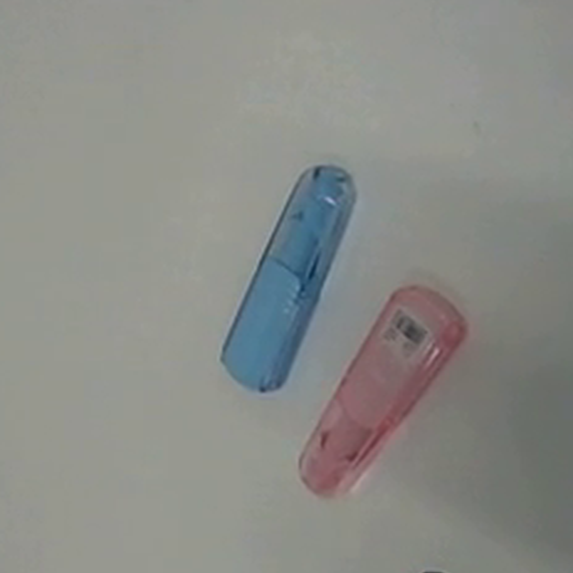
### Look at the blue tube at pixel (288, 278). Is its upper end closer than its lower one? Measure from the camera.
yes

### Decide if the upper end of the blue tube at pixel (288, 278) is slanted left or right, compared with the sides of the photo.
right

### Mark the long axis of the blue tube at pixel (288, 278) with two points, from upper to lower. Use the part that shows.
(337, 166) and (241, 385)

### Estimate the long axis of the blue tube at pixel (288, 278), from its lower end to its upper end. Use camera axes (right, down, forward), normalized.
(0.38, -0.88, -0.28)

